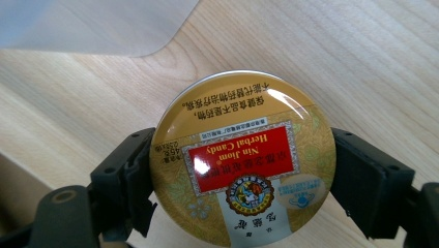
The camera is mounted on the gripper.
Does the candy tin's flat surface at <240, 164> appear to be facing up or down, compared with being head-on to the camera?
down

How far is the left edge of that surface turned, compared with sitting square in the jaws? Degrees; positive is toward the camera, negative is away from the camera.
0

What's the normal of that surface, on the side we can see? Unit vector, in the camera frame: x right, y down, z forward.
(0.01, 0.14, -0.99)

